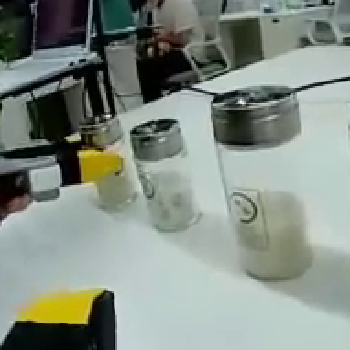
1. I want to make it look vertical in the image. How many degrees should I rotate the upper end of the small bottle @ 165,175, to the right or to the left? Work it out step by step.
Ends: upper 155,119; lower 177,230
Result: Turn it right by 11 degrees
